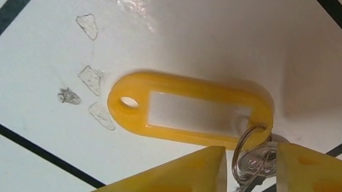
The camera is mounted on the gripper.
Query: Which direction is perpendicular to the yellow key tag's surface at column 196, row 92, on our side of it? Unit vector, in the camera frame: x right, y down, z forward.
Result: (-0.16, 0.60, -0.78)
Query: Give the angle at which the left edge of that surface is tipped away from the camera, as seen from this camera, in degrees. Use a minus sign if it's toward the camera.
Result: 7
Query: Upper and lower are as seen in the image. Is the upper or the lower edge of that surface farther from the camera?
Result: lower
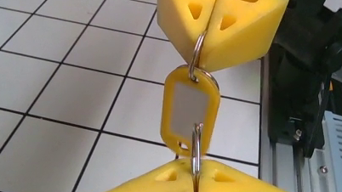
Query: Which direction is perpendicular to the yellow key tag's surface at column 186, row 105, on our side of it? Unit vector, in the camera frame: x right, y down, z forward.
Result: (-0.45, 0.39, -0.80)
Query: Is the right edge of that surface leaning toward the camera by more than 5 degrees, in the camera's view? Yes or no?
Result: yes
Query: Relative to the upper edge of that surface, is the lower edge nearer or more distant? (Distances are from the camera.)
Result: more distant
